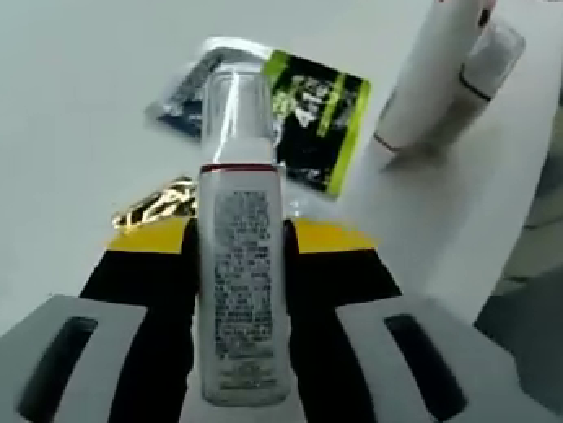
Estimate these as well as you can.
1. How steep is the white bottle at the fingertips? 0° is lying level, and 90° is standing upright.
3°
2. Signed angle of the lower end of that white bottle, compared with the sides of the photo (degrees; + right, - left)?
0
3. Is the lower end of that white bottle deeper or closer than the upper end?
Closer
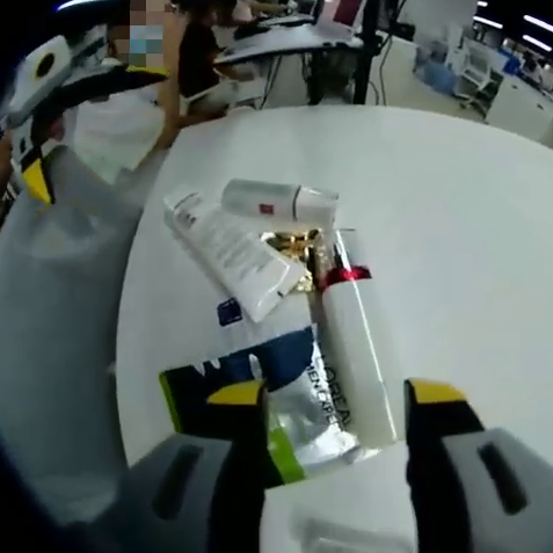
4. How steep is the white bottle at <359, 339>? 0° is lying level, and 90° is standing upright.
4°
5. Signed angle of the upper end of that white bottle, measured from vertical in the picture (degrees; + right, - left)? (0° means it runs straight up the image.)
-15
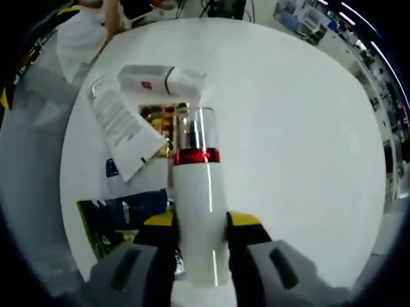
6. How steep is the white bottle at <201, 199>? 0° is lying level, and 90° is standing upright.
4°
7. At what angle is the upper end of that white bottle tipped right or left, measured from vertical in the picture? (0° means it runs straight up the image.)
Left by 6°
